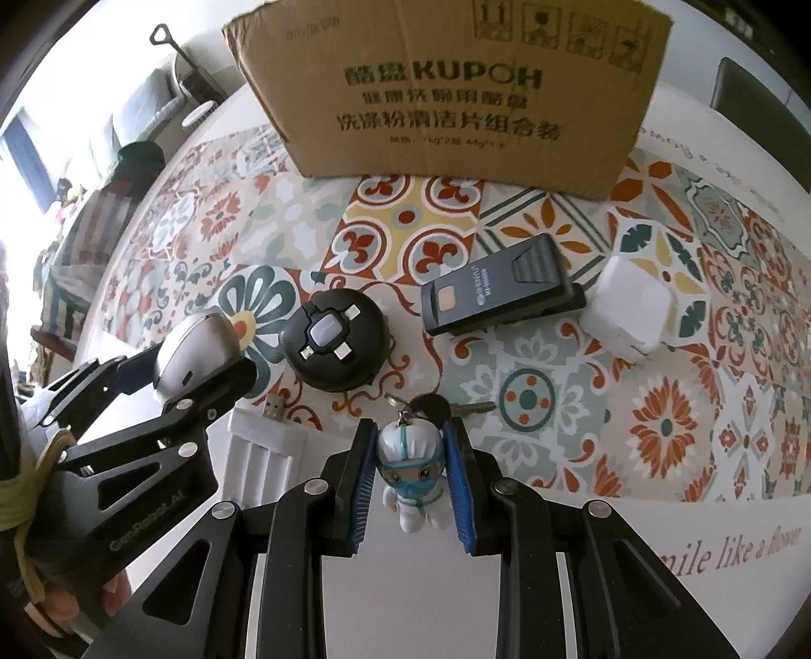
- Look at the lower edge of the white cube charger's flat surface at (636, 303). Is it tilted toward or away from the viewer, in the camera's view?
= toward
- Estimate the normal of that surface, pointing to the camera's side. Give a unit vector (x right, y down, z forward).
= x=-0.24, y=-0.34, z=-0.91
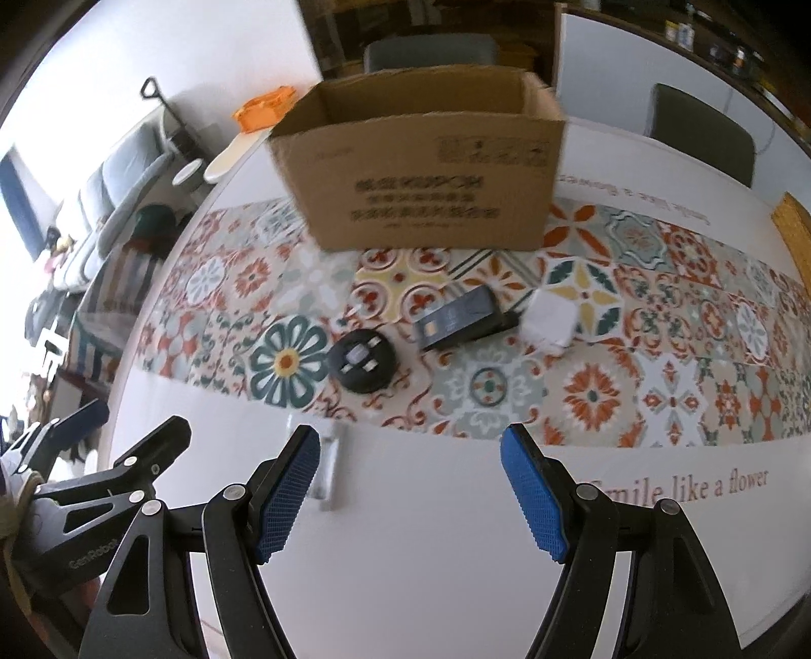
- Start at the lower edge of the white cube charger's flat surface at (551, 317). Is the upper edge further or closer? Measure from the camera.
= further
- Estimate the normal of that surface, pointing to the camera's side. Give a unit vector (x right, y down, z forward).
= x=-0.22, y=-0.46, z=-0.86
